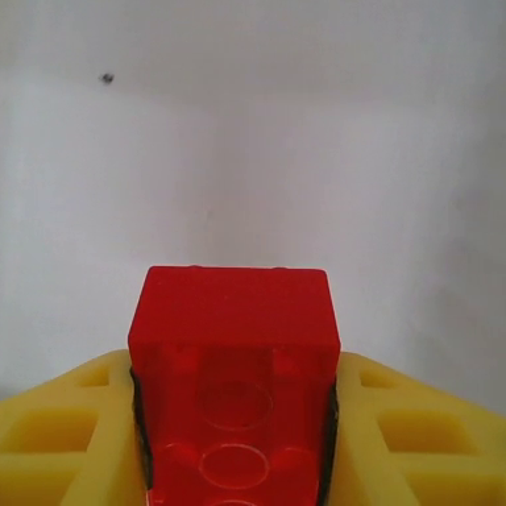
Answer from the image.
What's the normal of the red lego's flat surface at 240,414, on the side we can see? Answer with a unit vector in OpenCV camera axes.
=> [0.04, 0.38, -0.93]
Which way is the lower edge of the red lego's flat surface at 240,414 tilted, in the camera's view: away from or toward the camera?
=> Away.
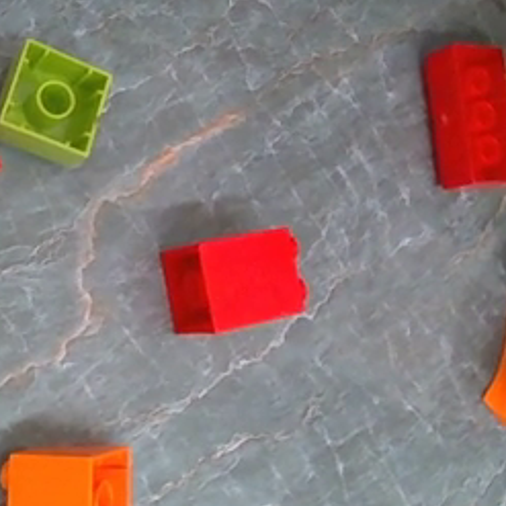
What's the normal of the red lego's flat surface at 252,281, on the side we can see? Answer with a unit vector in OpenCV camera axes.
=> [0.51, -0.09, -0.85]
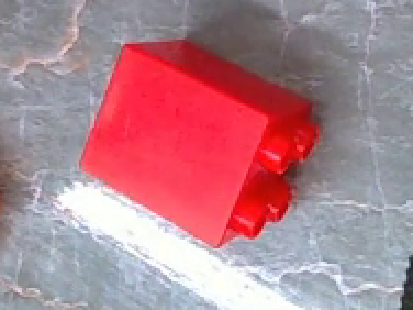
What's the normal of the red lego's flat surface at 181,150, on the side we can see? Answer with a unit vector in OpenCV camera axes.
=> [-0.40, 0.14, -0.91]
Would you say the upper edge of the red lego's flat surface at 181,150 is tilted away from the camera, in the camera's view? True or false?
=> False.
